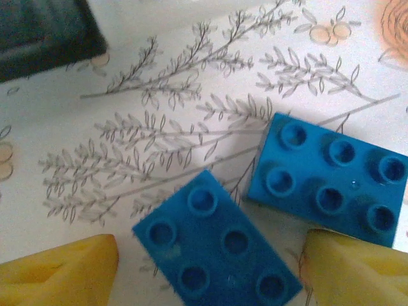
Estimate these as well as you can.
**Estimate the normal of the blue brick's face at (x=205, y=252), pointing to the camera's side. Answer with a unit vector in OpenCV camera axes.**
(-0.05, -0.21, -0.98)

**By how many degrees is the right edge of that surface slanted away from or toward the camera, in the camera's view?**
2 deg toward the camera

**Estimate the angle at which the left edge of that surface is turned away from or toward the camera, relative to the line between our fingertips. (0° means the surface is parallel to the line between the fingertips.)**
1 deg away from the camera

